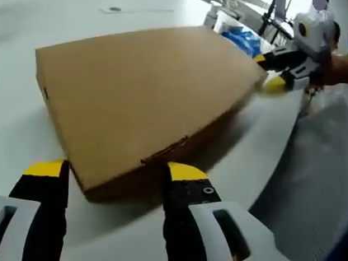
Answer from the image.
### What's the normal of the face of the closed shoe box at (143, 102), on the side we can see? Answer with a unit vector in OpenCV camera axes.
x=0.35, y=-0.52, z=-0.78

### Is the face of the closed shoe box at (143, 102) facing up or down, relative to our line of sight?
up

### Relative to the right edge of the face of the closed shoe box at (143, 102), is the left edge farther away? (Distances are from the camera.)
no

